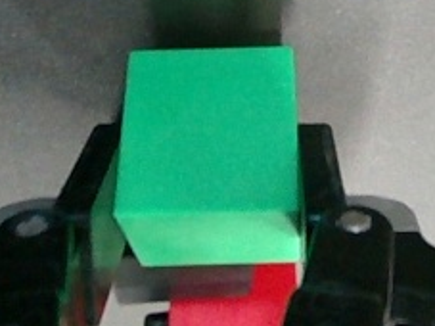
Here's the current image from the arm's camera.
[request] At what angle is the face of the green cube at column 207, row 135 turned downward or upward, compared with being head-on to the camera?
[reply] up by 27°
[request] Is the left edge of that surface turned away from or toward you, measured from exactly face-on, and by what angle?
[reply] away by 3°
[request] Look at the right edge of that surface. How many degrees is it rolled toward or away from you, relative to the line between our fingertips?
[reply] away by 2°
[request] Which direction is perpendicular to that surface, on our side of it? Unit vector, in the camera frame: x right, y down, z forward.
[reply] (-0.03, -0.42, -0.91)
